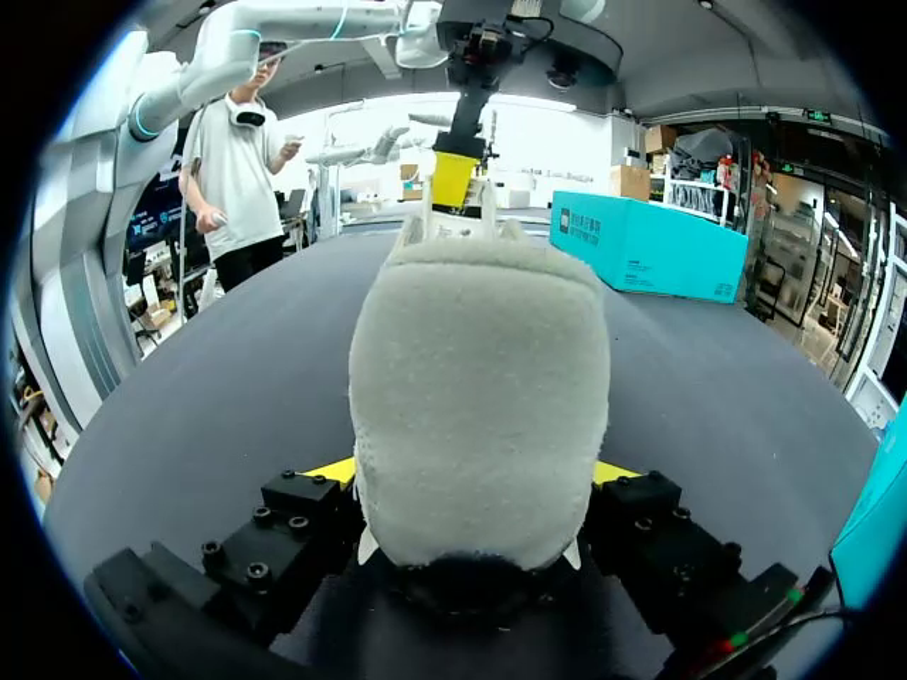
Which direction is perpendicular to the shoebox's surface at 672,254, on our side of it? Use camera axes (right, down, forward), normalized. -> (-0.02, 0.50, -0.86)
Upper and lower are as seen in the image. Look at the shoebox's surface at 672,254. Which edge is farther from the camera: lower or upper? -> lower
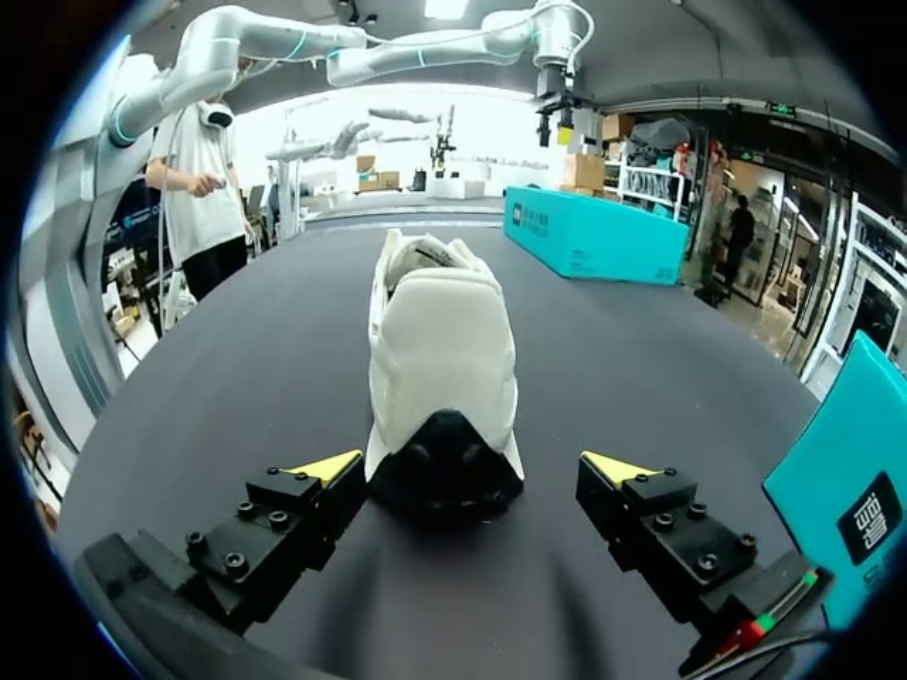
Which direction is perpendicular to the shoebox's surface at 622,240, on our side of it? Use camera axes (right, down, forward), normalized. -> (0.12, 0.54, -0.84)
